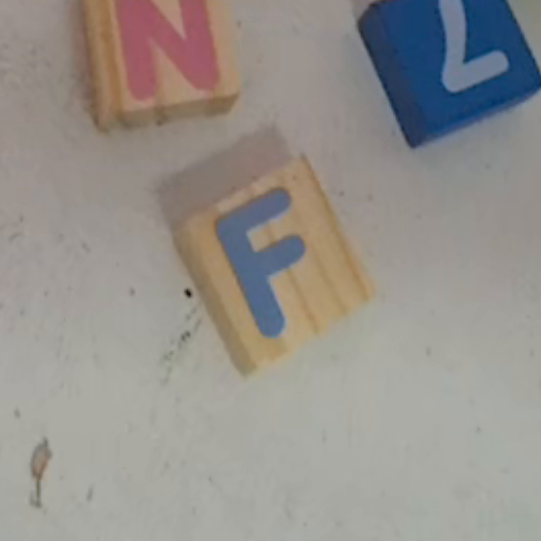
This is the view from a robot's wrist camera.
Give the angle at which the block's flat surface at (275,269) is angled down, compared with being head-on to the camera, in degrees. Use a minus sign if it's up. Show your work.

Normal (right, down, forward): [0.25, -0.15, -0.96]
Result: -9

